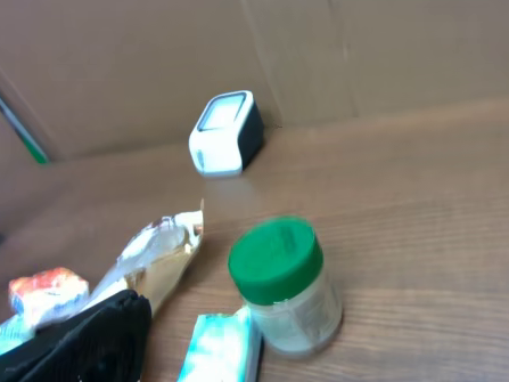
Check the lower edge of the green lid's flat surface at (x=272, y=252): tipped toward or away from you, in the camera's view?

toward

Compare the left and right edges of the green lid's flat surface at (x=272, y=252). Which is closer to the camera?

right

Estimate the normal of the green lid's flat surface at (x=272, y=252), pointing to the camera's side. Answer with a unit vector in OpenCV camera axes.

x=-0.35, y=-0.80, z=-0.48

